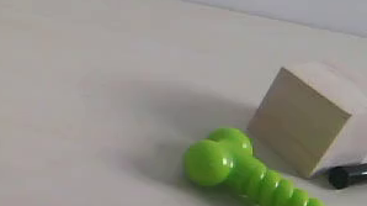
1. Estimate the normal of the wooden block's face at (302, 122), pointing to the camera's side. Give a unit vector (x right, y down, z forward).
x=-0.72, y=0.11, z=-0.68
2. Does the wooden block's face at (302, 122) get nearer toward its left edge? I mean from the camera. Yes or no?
no
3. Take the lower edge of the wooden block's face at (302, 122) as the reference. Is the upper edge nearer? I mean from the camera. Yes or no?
yes
